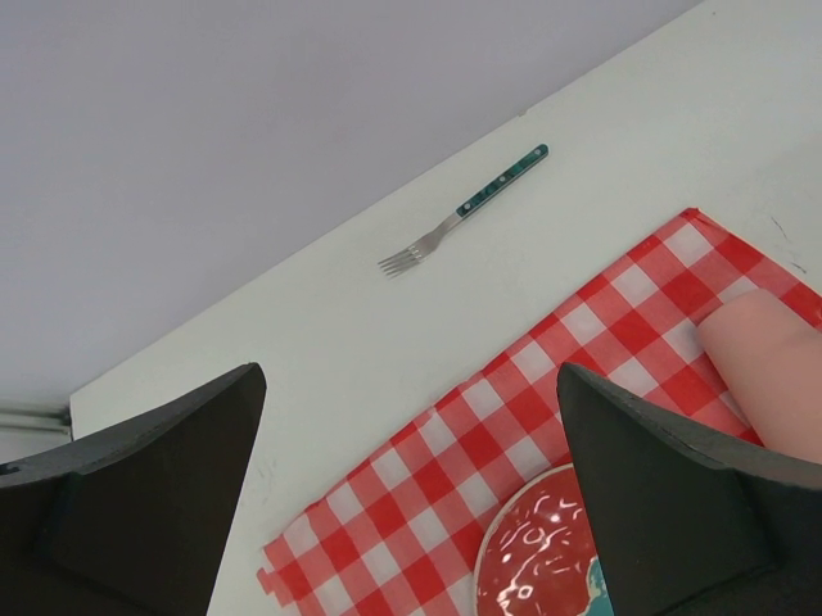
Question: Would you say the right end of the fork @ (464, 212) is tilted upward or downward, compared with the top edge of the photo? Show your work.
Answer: Ends: right (546, 145); left (387, 275)
Result: up

